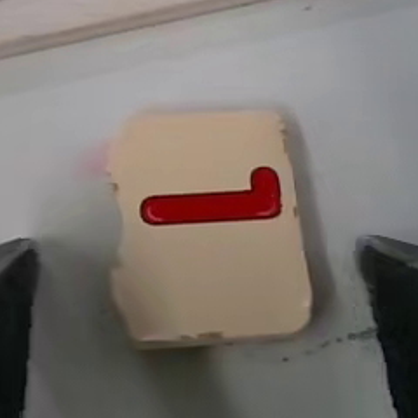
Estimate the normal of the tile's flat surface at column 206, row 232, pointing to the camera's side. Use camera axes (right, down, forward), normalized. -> [0.07, -0.34, -0.94]
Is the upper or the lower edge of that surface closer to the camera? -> The lower edge
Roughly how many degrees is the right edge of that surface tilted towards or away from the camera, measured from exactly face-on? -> Away from the camera by 4 degrees
